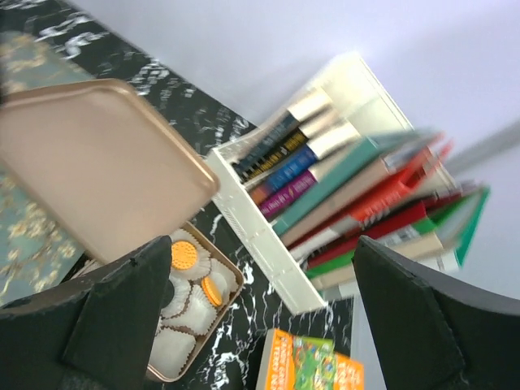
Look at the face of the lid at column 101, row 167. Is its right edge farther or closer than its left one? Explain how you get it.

Normal (right, down, forward): [0.62, -0.55, -0.56]
Result: farther

